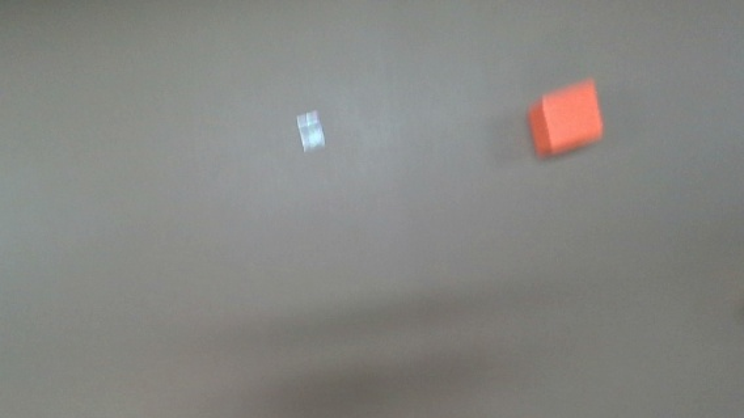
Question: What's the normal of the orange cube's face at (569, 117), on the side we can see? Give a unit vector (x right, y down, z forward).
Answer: x=-0.01, y=-0.01, z=-1.00

